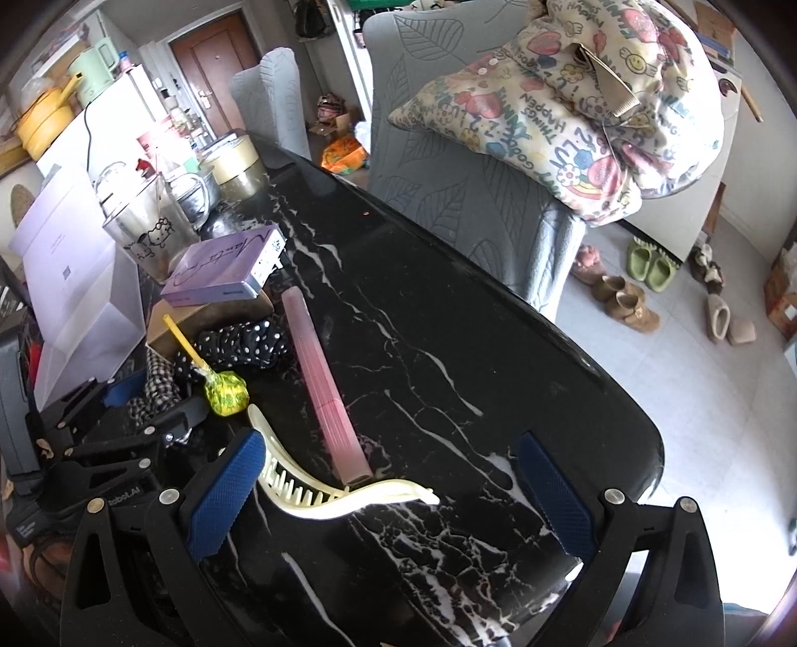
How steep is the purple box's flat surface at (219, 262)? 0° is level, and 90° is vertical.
1 degree.
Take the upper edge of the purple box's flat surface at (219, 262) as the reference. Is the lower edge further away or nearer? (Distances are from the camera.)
Nearer.
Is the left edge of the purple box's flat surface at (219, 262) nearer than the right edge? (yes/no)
No.
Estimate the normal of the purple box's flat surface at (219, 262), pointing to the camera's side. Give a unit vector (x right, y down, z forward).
(-0.18, -0.55, -0.81)
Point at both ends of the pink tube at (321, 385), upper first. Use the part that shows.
(290, 287) and (358, 481)
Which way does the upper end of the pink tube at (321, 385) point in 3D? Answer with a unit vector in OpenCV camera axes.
(-0.41, -0.69, 0.60)
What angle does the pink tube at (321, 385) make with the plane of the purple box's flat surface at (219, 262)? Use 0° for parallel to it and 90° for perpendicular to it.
2 degrees.
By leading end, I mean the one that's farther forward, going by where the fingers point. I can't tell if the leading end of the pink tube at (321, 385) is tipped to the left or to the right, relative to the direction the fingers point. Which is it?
To the left.
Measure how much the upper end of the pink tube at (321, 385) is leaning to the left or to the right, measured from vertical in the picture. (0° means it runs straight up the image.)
19 degrees to the left.
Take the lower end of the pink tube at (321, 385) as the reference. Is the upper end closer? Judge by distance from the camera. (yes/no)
No.
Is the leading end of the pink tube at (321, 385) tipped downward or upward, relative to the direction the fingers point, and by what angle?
37 degrees upward.
